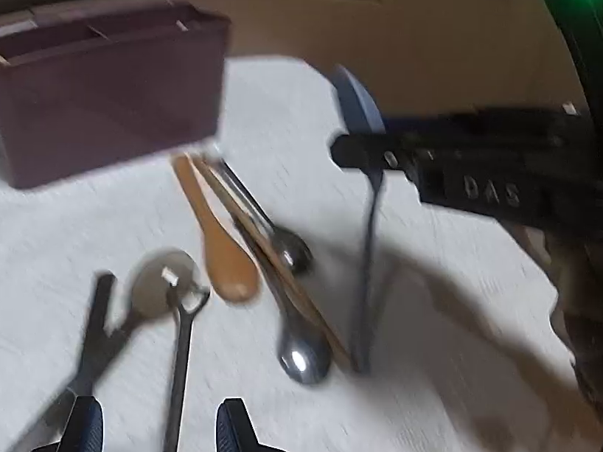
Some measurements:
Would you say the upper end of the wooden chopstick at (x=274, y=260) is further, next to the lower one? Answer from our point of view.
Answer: yep
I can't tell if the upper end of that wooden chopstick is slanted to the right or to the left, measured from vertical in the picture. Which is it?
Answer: to the left
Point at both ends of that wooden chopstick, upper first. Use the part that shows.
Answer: (x=191, y=156) and (x=352, y=367)
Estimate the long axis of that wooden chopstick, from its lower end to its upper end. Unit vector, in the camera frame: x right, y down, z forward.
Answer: x=-0.56, y=-0.64, z=0.54
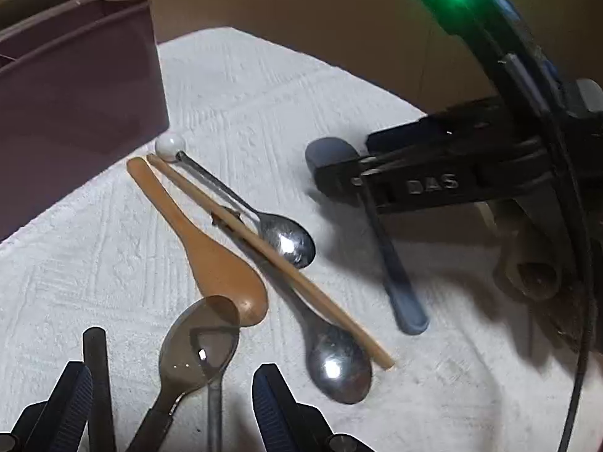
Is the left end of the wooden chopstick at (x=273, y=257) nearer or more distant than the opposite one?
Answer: more distant
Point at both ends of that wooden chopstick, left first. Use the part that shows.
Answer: (x=147, y=156) and (x=393, y=366)
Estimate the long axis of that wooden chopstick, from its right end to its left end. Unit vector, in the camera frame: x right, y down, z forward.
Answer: x=-0.74, y=-0.56, z=0.38
